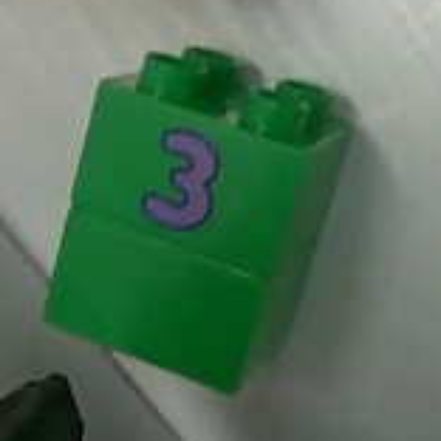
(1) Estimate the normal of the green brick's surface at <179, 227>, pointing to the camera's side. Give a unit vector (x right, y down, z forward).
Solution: x=-0.30, y=0.19, z=-0.93
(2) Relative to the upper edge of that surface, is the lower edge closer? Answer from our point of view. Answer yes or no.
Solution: no
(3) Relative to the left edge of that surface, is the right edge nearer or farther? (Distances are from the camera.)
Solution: nearer
